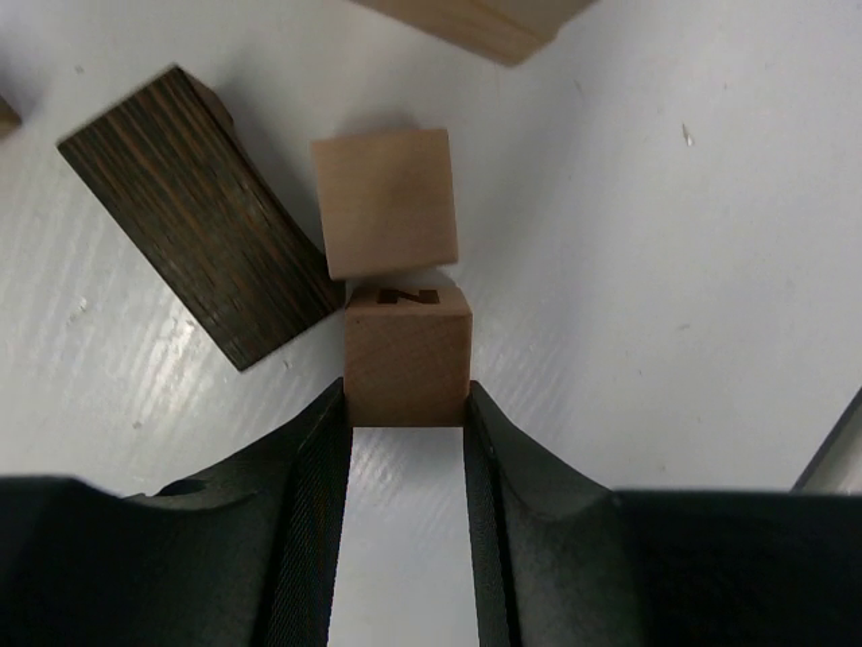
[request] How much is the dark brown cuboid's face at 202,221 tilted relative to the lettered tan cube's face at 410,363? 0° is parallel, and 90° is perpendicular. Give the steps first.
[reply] Normal (right, down, forward): x=0.15, y=0.25, z=-0.96
Other normal: x=0.07, y=0.25, z=-0.97
Result: 4 deg
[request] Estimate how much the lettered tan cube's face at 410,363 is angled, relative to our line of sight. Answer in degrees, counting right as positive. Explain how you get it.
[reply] Normal (right, down, forward): x=0.07, y=0.25, z=-0.97
Result: 2
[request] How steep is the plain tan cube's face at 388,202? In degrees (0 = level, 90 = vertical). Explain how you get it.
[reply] Normal (right, down, forward): x=0.15, y=0.26, z=-0.95
Up: x=0.15, y=0.25, z=-0.96
Result: 1 deg
